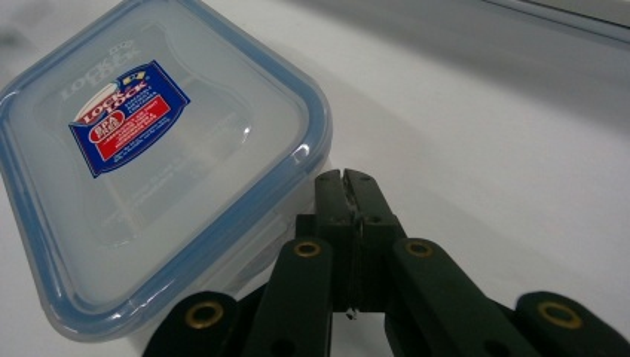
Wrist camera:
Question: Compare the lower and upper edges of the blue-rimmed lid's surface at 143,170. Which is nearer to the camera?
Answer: the lower edge

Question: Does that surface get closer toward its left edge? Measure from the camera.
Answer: no

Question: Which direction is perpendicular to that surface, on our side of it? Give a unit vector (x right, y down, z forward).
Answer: x=-0.19, y=-0.42, z=-0.89

